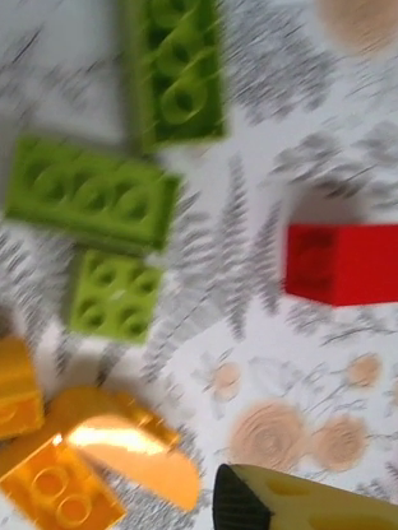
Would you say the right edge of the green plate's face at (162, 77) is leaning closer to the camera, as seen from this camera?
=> No.
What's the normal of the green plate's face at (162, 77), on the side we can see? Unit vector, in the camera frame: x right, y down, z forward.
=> x=0.44, y=0.13, z=-0.89
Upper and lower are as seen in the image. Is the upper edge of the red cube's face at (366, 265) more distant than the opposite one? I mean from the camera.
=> No.
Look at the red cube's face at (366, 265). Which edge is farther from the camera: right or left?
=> Right.
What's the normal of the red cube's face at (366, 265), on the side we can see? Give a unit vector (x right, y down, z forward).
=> x=0.44, y=0.10, z=-0.90
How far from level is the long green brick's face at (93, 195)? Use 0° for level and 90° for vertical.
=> 2 degrees.
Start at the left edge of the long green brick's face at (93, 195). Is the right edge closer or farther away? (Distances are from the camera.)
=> Farther away.
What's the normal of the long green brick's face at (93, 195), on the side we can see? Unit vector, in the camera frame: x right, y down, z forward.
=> x=0.45, y=0.15, z=-0.88
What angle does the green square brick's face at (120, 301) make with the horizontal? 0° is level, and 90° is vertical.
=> 1 degree.
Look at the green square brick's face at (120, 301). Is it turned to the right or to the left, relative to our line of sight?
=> Right.
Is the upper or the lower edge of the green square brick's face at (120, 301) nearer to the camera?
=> Upper.
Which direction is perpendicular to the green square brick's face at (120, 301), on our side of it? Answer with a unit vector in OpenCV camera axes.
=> x=0.44, y=0.10, z=-0.89
